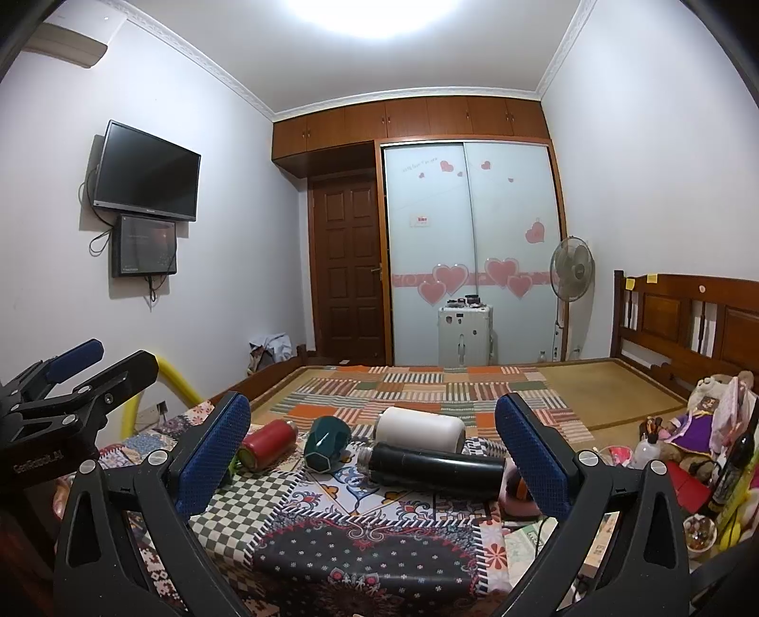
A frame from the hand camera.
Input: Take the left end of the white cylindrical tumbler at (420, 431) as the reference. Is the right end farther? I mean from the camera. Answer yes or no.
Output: no
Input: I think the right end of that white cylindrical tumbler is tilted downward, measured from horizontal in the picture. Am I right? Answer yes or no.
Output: yes
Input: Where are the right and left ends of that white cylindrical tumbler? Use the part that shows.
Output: (465, 438) and (375, 422)
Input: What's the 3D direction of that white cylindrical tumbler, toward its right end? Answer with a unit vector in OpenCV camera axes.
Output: (0.88, 0.00, -0.48)
